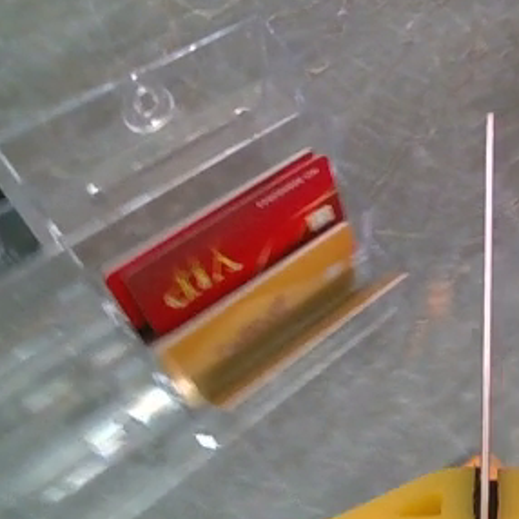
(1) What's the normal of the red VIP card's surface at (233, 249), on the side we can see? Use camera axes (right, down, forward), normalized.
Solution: (0.50, 0.47, -0.73)
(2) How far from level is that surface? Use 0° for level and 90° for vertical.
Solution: 63 degrees
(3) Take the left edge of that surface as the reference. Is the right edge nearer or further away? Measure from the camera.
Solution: further away
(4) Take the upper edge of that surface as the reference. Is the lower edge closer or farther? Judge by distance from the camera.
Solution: farther
